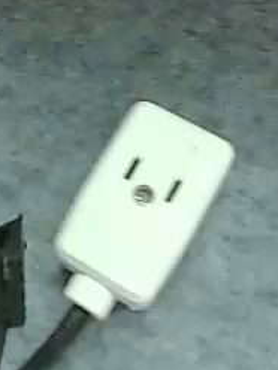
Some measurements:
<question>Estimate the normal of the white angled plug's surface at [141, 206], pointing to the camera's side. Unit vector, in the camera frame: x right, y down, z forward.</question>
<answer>(-0.02, -0.27, -0.96)</answer>
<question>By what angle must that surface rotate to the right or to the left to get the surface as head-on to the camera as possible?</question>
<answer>turn it 1 degree to the right</answer>
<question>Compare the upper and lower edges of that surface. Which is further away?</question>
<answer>the upper edge</answer>
